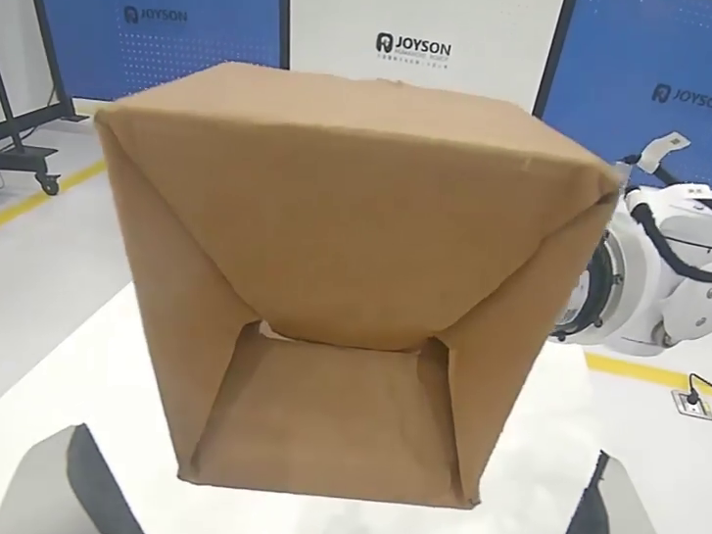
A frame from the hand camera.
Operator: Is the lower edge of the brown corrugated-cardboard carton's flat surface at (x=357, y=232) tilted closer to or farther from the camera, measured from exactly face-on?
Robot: farther
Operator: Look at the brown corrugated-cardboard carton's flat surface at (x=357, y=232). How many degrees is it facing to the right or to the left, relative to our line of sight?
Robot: 3° left
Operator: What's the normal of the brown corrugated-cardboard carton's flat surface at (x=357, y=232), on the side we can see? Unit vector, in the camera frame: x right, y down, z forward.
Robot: [-0.04, 0.63, -0.78]
